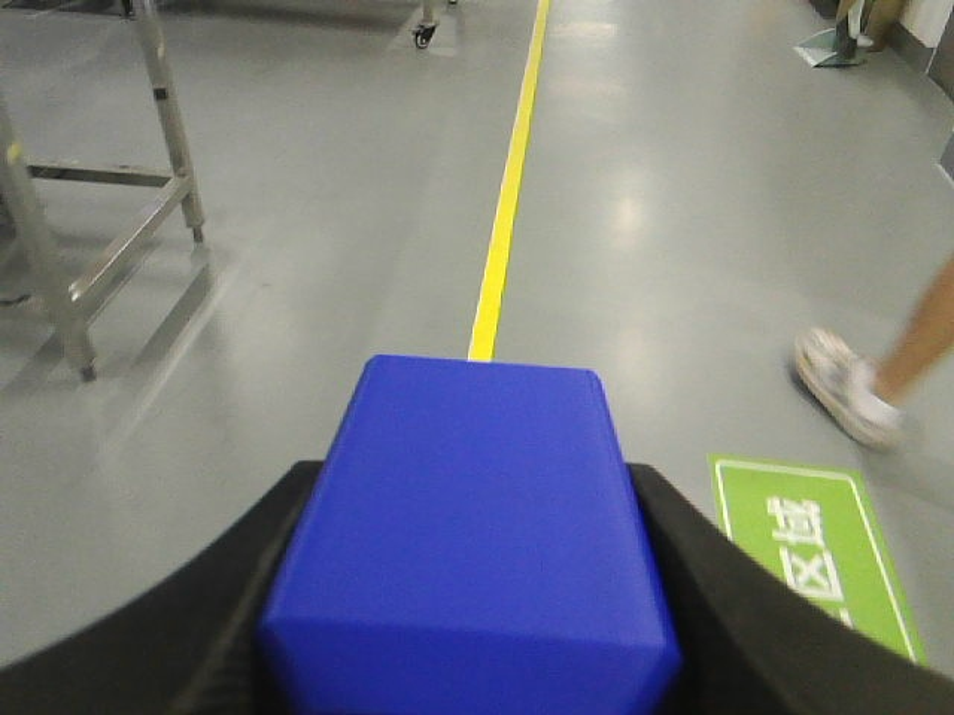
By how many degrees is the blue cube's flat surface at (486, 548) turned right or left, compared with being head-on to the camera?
5 degrees right
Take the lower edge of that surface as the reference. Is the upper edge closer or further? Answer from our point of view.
further
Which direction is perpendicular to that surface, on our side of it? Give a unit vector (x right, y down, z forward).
(0.05, -0.89, -0.45)
